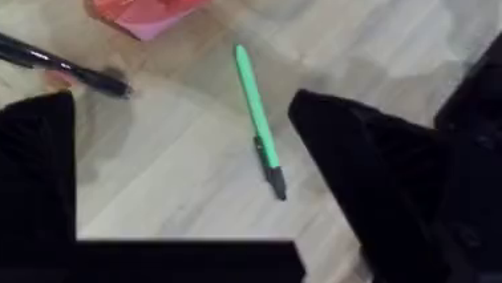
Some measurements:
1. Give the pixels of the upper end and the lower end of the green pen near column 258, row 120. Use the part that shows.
column 238, row 44 and column 280, row 200
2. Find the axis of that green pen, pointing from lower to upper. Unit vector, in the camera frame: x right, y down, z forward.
x=-0.21, y=-0.92, z=-0.34
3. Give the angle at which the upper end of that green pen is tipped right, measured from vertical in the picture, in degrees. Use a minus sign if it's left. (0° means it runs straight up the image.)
-15
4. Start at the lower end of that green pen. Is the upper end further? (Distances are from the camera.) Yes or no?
no
